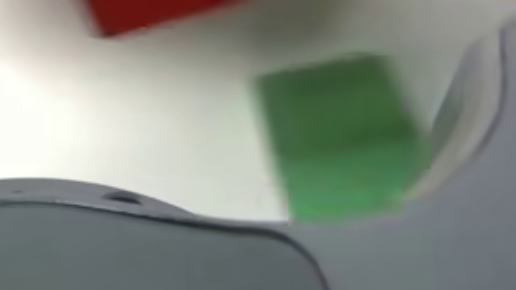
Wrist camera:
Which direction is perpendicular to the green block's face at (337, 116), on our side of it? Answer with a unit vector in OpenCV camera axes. (-0.15, -0.69, -0.71)
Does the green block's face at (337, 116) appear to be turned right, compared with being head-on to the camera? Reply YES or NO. NO
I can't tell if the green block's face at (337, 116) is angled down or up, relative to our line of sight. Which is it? up
